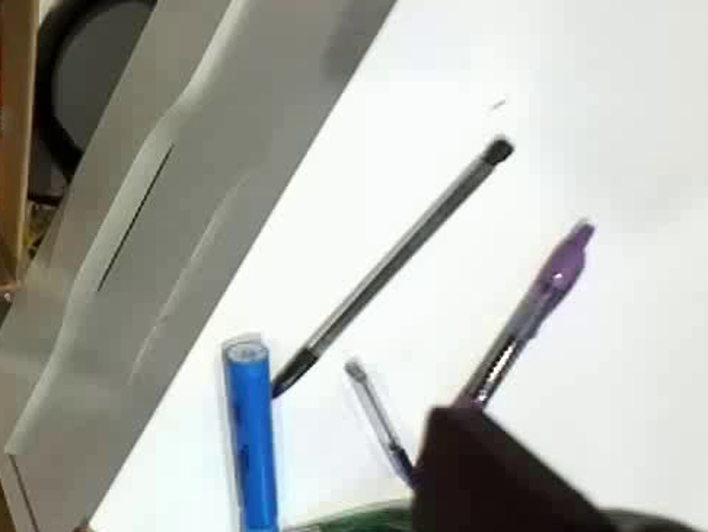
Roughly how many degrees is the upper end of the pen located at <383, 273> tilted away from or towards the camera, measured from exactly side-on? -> away by 1 degree
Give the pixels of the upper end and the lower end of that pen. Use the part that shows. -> <506, 140> and <270, 394>
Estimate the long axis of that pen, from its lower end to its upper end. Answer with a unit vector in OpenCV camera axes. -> (0.65, -0.76, 0.00)
